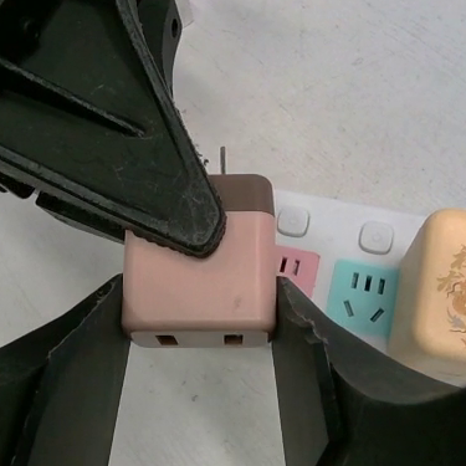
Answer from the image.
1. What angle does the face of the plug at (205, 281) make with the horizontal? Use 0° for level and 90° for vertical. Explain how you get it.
Normal (right, down, forward): x=-0.11, y=-0.27, z=-0.96
Up: x=-0.14, y=-0.38, z=-0.92
Result: 7 deg.
